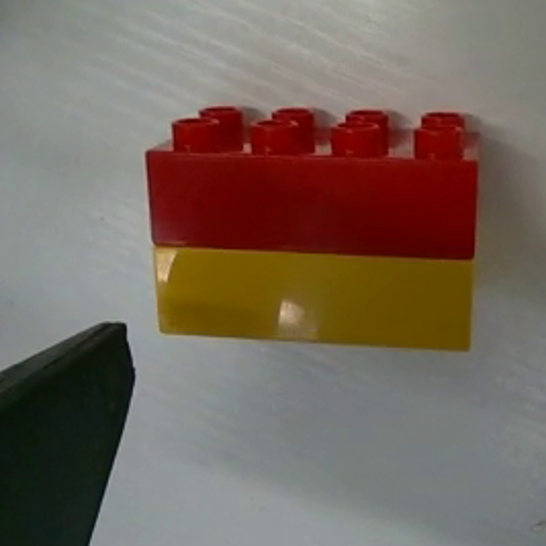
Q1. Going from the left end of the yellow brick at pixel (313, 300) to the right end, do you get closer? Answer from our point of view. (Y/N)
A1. Y

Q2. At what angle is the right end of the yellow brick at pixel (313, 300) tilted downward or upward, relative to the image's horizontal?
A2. down by 4°

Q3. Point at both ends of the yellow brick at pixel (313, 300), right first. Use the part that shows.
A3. (471, 311) and (151, 288)

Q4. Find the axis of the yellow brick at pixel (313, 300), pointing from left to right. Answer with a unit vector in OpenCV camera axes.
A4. x=0.97, y=0.07, z=-0.23

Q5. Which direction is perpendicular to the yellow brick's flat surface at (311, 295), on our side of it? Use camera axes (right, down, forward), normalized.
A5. x=-0.24, y=0.33, z=-0.91

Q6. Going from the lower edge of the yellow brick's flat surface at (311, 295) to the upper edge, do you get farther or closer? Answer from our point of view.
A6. closer

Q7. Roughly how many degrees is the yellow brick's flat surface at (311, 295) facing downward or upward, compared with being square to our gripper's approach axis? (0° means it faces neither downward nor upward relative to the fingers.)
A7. up by 32°

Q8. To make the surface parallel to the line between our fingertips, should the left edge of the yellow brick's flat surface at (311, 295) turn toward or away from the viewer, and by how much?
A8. turn it toward the viewer by 6°

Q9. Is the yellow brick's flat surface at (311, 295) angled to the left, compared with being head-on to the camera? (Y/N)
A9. Y

